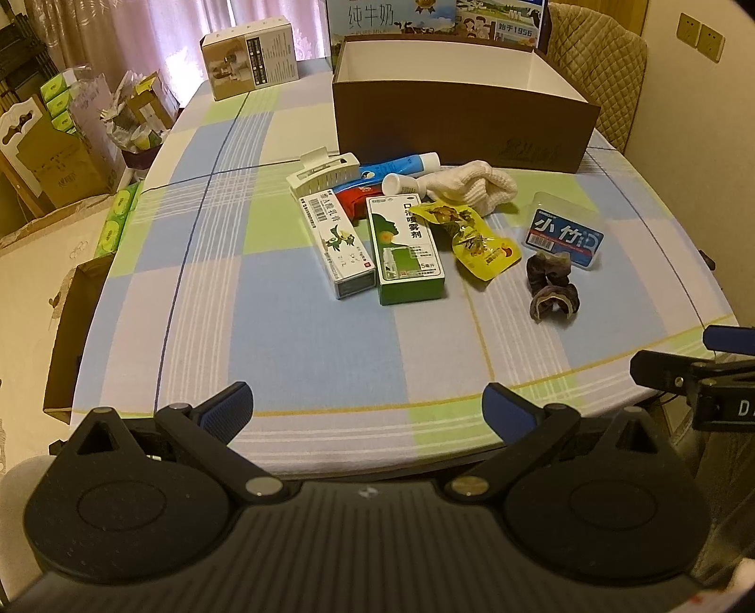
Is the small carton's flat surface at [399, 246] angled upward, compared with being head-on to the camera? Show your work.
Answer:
Normal (right, down, forward): x=-0.02, y=-0.54, z=-0.84
Result: yes
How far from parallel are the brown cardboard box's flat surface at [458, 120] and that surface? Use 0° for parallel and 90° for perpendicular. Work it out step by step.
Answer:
Normal (right, down, forward): x=0.01, y=0.85, z=-0.52
Other normal: x=-0.02, y=-0.54, z=-0.84
Result: 89 deg
